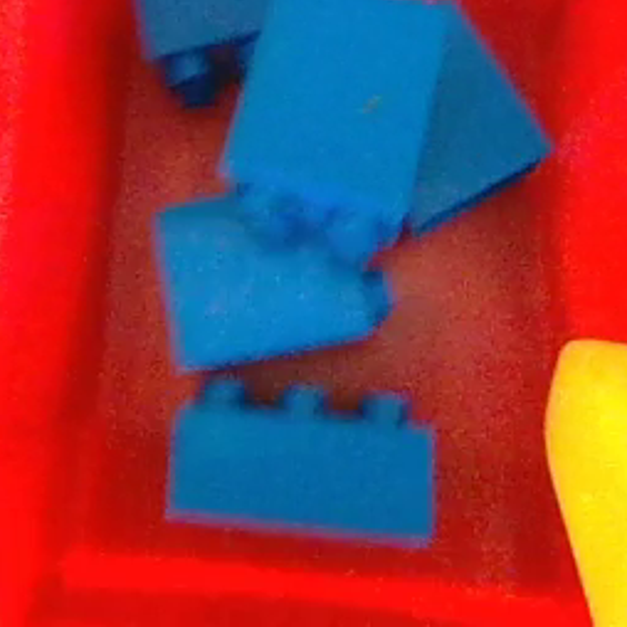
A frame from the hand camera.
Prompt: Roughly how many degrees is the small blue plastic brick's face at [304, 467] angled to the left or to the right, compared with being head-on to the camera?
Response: Right by 1°.

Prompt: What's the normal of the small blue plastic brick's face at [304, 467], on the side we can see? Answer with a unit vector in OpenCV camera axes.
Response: x=0.03, y=-0.07, z=-1.00

